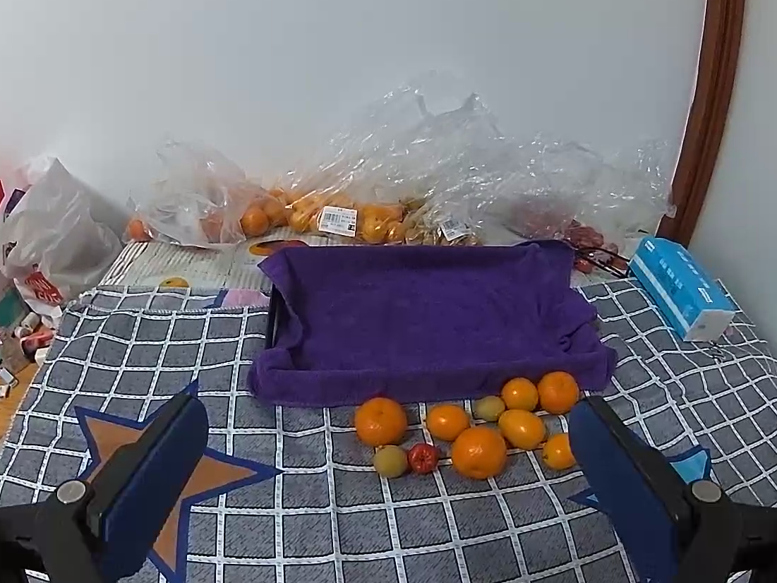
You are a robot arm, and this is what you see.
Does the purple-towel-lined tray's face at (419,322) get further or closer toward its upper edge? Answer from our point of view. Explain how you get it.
Normal (right, down, forward): [0.06, -0.80, -0.60]
Result: further
